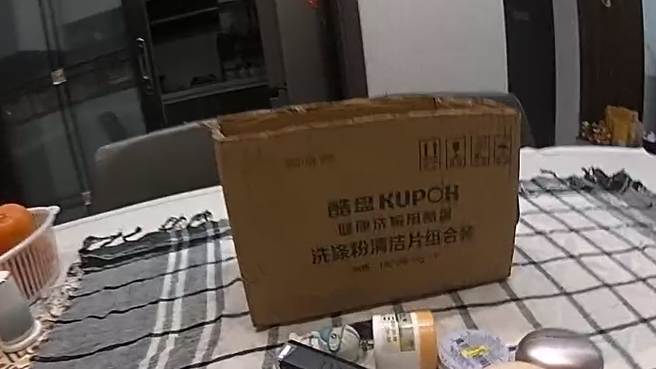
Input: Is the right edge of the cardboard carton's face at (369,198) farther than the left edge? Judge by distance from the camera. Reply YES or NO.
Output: YES
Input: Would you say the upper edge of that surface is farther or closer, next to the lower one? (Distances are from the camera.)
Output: closer
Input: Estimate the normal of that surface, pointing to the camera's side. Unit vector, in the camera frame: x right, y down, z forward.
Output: [0.23, 0.26, -0.94]
